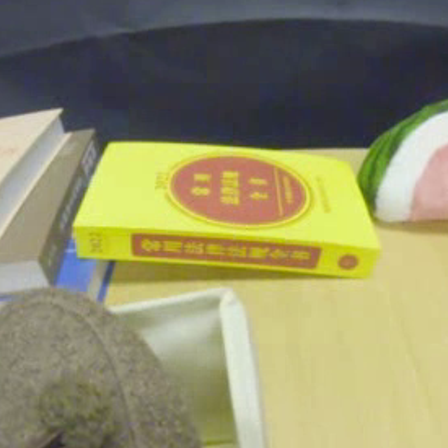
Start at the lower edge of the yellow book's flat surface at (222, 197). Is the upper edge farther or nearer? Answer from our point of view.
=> Farther
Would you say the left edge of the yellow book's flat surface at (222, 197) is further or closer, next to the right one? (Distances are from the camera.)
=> Closer
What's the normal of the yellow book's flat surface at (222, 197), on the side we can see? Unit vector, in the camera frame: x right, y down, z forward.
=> (0.11, -0.78, -0.62)
